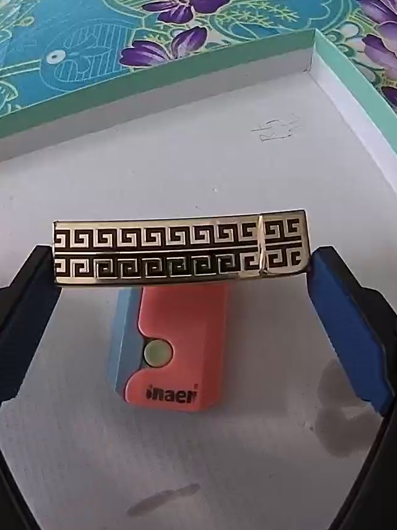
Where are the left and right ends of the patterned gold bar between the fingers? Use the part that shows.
(53,259) and (309,239)
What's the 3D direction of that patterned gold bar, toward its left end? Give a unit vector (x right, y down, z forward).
[-0.99, 0.09, -0.06]
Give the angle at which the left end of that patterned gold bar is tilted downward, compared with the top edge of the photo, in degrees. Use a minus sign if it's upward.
4
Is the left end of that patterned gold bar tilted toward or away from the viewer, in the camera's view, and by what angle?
toward by 1°
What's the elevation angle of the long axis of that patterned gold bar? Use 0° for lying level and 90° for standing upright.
7°
